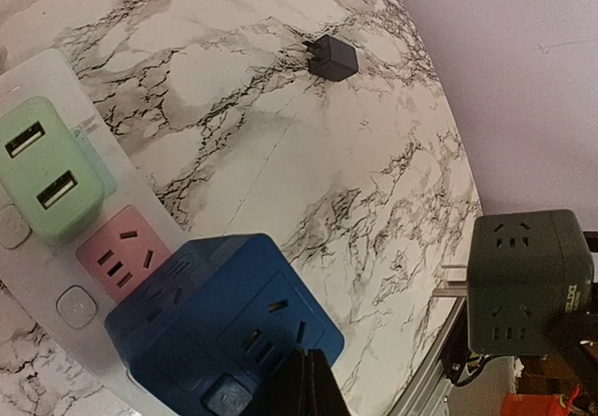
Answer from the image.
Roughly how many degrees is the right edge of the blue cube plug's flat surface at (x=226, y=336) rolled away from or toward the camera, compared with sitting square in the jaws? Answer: Away by 42°
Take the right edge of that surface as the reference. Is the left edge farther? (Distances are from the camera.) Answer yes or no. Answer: No
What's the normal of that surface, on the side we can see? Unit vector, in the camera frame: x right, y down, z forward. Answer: (0.64, -0.16, -0.75)
